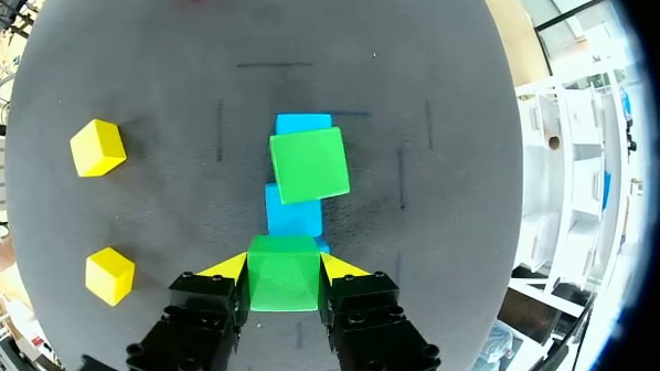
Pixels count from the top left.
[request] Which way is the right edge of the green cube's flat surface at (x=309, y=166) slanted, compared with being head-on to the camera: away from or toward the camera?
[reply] away from the camera
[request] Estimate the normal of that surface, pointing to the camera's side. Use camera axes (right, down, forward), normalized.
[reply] x=0.27, y=0.08, z=-0.96
